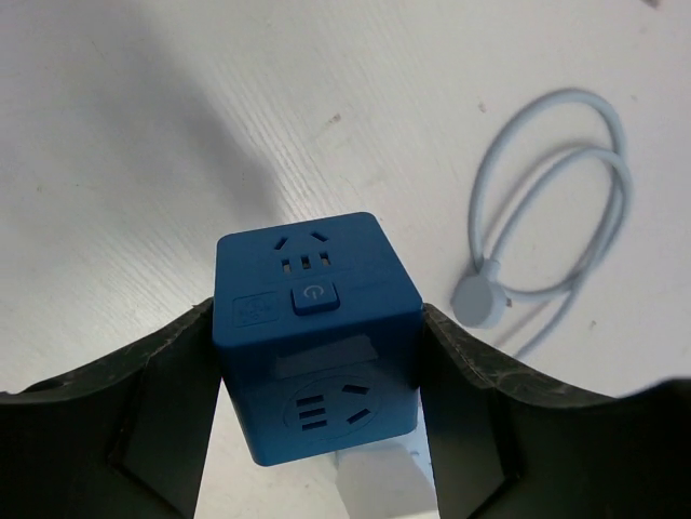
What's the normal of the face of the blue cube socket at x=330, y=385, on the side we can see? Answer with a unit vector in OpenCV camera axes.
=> x=0.21, y=0.53, z=-0.83
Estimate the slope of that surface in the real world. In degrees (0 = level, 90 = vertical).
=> 15 degrees
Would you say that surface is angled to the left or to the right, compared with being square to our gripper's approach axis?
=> Right
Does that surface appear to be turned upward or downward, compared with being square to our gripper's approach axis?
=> Up
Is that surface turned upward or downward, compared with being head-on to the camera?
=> Down
